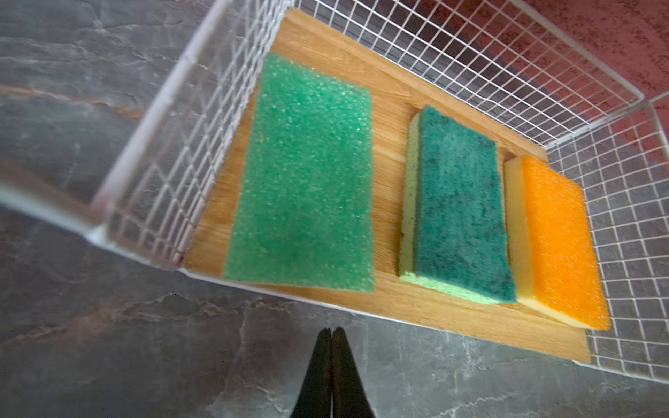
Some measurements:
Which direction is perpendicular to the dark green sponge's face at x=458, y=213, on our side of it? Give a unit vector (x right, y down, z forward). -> (0.34, -0.32, -0.88)
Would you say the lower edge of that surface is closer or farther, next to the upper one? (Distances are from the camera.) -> closer
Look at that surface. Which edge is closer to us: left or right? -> left
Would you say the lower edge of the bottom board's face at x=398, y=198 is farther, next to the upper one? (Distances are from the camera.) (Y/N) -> N
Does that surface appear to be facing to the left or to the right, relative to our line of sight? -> right
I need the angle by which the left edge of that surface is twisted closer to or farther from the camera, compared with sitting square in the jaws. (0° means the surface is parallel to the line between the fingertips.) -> 20 degrees closer
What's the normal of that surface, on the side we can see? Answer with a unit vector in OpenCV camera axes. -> (0.37, -0.31, -0.88)
